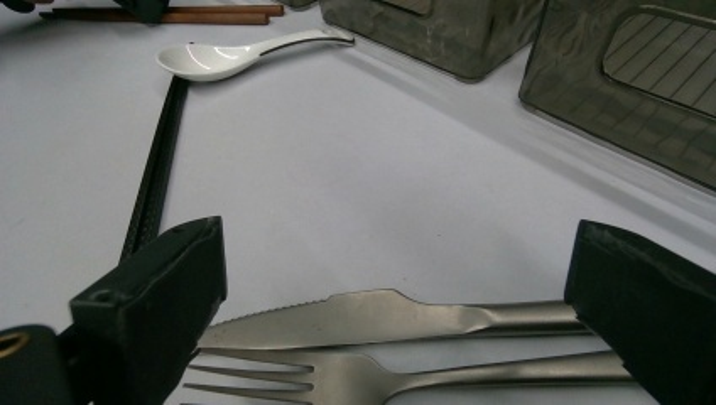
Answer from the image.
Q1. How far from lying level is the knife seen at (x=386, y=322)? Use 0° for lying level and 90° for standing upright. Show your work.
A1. Ends: left (x=200, y=326); right (x=585, y=317)
Axis, right to left (right, down, forward): [-0.99, 0.06, 0.12]
Up: [-0.12, -0.62, -0.77]
Result: 1°.

